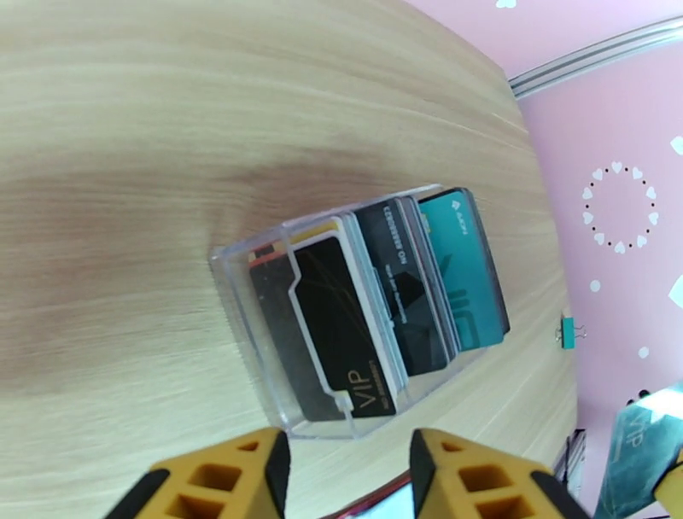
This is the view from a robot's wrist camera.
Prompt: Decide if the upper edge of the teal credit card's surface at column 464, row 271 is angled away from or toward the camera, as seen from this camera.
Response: toward the camera

